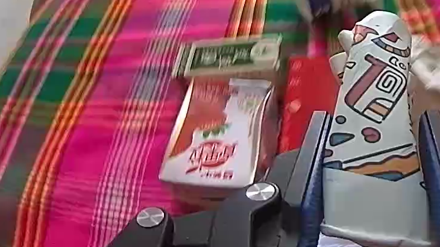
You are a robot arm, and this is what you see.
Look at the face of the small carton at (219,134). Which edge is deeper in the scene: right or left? left
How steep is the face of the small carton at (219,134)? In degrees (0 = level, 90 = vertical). 8 degrees
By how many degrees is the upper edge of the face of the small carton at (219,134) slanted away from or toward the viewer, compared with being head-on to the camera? away by 41 degrees
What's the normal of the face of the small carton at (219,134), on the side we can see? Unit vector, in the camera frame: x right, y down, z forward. (-0.18, -0.67, -0.72)
